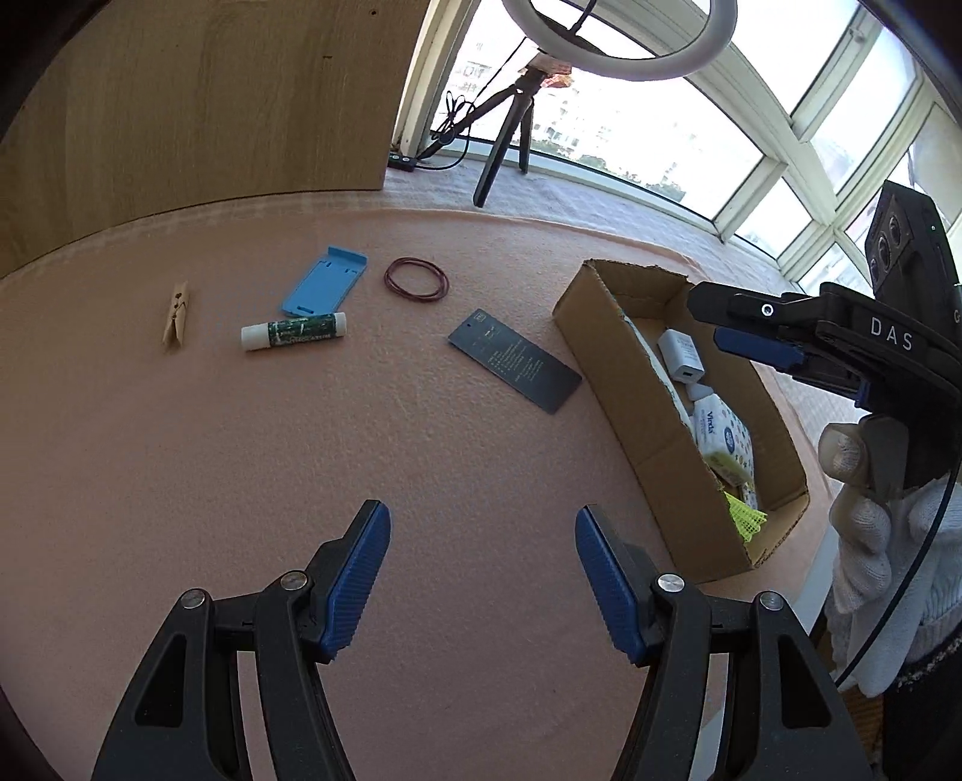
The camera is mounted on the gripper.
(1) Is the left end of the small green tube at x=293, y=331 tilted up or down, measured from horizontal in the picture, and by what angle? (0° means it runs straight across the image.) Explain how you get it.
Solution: Ends: left x=241, y=340; right x=346, y=324
Result: 8 degrees down
